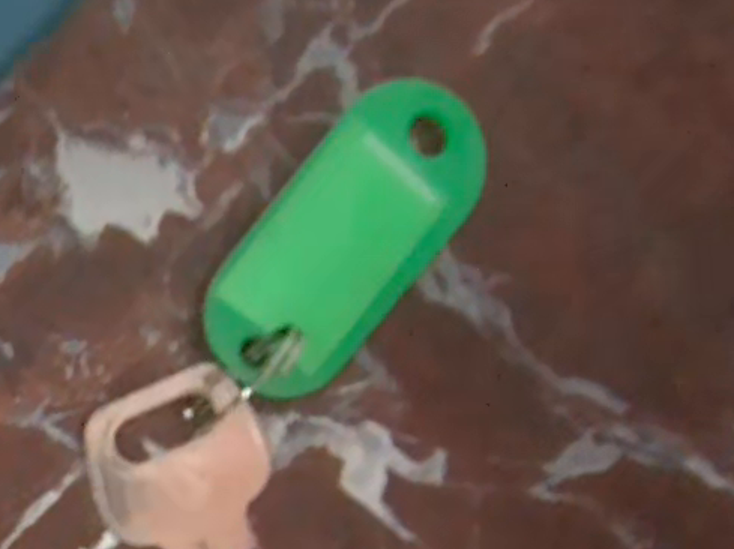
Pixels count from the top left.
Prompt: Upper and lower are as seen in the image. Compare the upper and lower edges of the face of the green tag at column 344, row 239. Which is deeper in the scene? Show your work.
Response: Normal (right, down, forward): (0.51, -0.29, -0.81)
Result: upper

